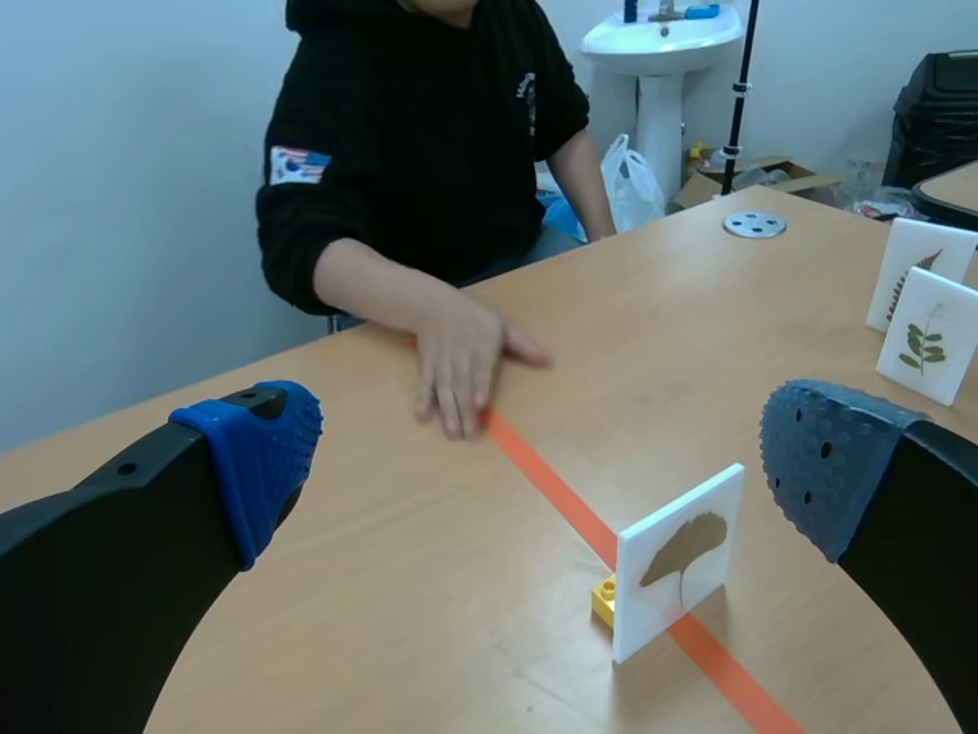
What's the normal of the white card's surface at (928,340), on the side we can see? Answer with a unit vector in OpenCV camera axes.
(-0.85, 0.34, -0.41)

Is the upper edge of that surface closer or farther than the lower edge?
closer

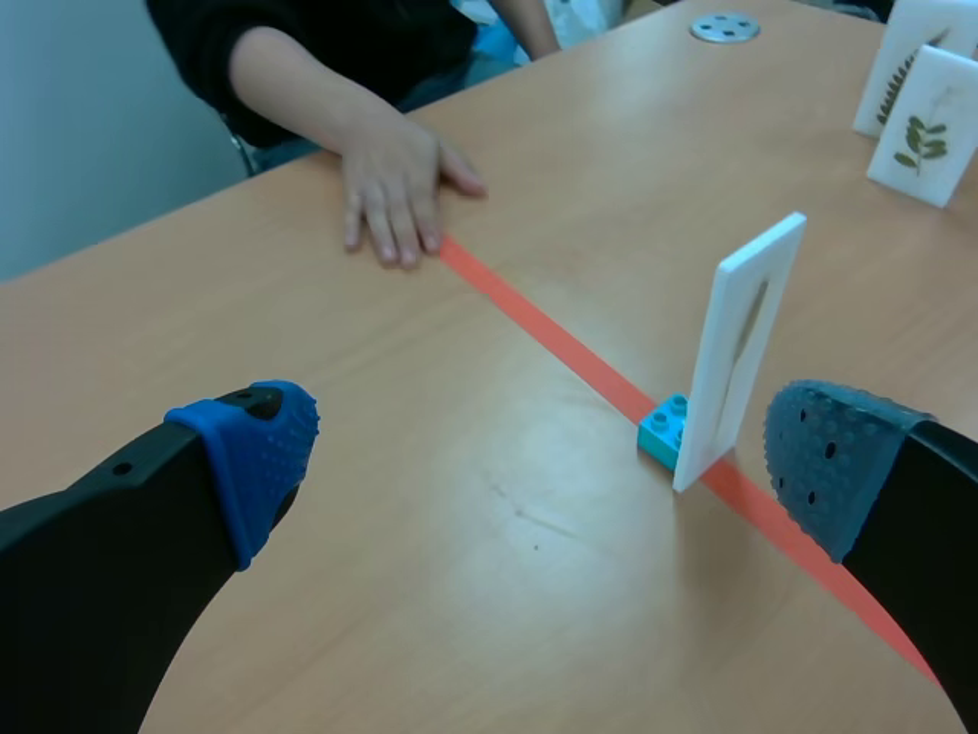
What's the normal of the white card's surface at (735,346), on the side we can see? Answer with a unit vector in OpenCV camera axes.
(0.63, 0.51, -0.59)

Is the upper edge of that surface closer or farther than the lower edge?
closer

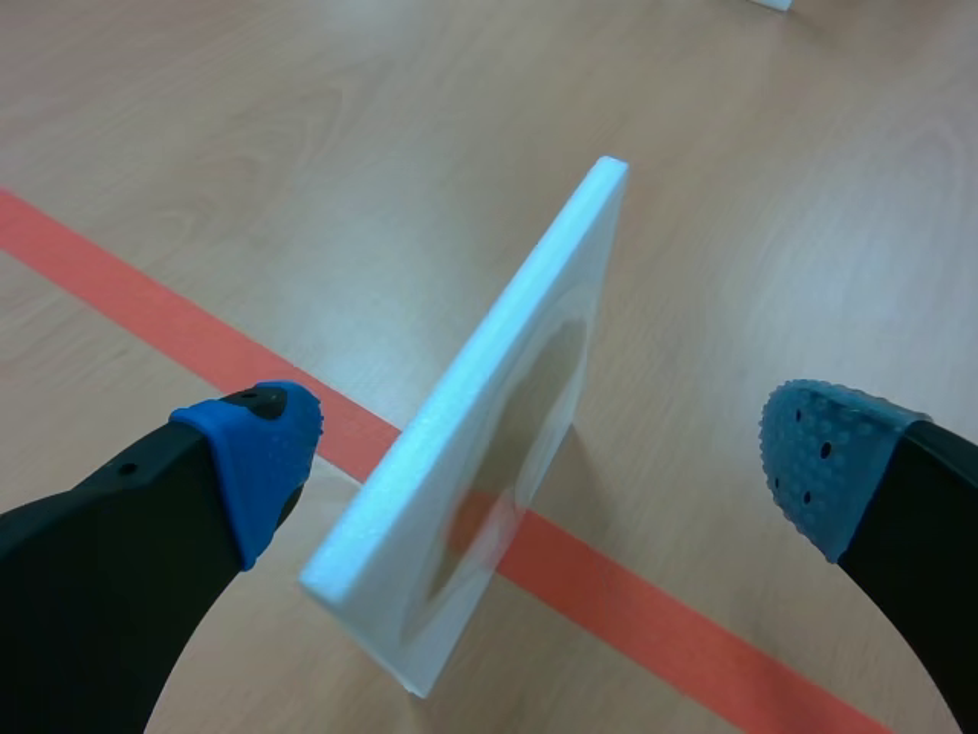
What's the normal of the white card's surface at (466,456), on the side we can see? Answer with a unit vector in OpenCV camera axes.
(0.88, 0.38, -0.29)

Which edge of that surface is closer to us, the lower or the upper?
the upper edge

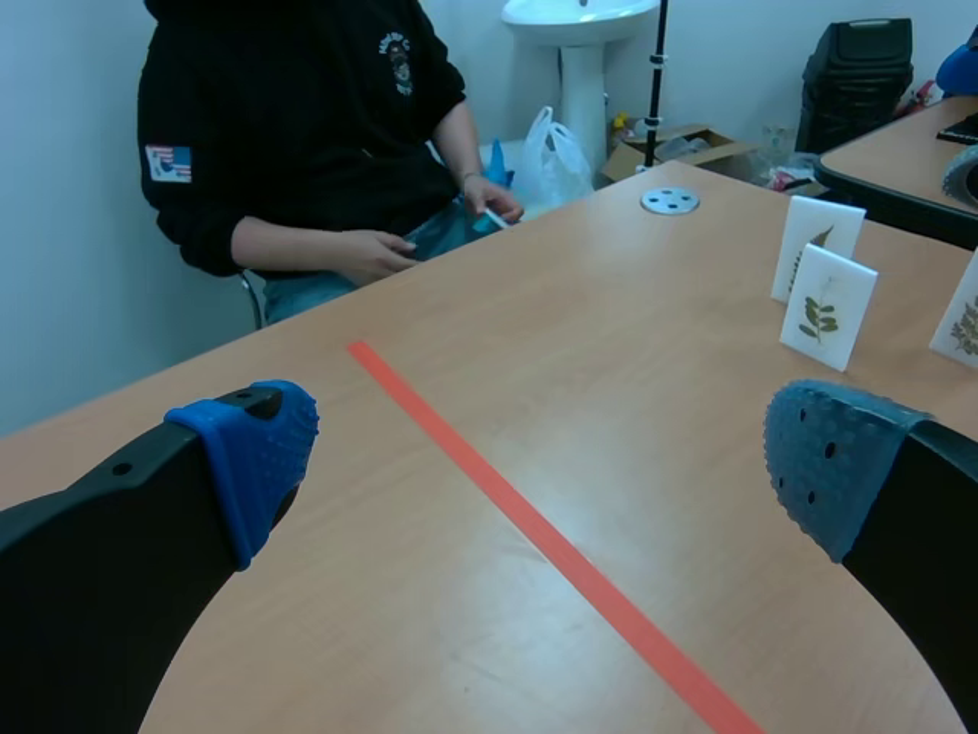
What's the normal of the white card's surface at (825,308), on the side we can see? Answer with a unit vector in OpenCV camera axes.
(-0.78, 0.40, -0.47)

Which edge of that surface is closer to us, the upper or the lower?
the upper edge

